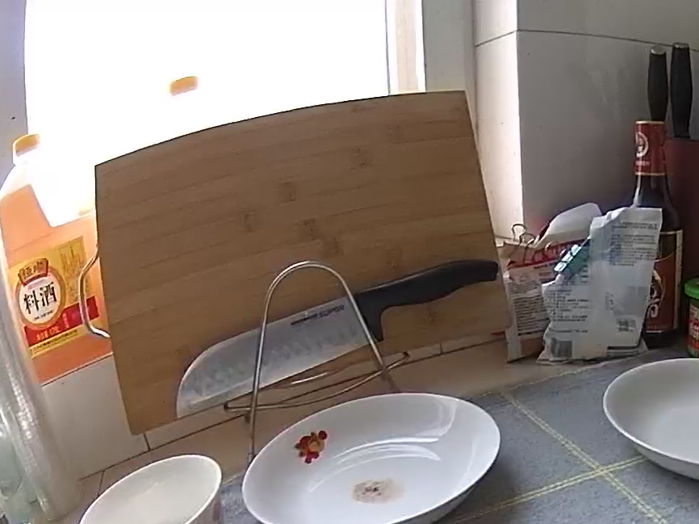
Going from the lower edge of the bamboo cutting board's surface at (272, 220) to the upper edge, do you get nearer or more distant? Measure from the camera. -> more distant
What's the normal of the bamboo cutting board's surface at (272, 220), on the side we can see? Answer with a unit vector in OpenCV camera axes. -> (0.13, -0.24, -0.96)
